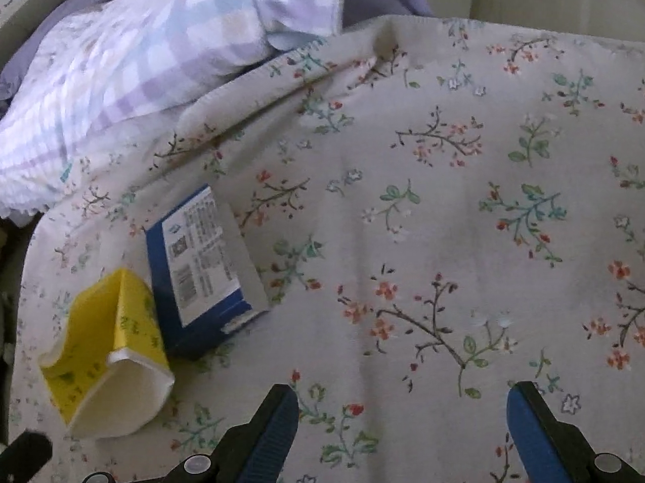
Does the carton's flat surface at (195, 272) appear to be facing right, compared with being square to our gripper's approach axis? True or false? false
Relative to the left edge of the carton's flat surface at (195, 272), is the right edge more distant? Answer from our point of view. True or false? false
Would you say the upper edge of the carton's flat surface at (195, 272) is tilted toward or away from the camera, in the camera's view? away
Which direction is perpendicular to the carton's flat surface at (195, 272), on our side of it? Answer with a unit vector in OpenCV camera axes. [-0.37, -0.49, -0.79]
